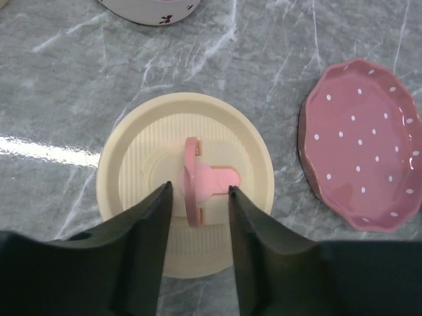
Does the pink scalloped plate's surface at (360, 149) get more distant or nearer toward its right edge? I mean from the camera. More distant
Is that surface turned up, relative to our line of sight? Yes
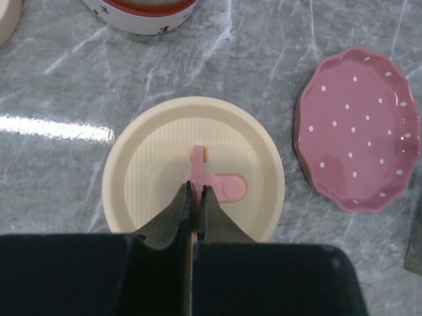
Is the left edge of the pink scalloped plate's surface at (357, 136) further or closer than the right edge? Closer
